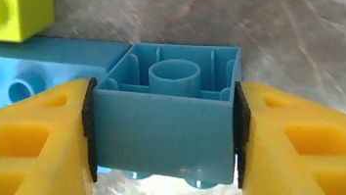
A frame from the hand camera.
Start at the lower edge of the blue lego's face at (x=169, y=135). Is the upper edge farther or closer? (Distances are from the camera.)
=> Closer
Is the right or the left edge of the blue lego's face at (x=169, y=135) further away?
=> Left
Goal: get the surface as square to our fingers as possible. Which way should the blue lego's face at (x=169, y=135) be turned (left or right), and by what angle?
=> Turn it right by 12°
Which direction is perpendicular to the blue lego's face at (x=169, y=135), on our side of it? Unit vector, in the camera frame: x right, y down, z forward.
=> [-0.19, 0.41, -0.89]
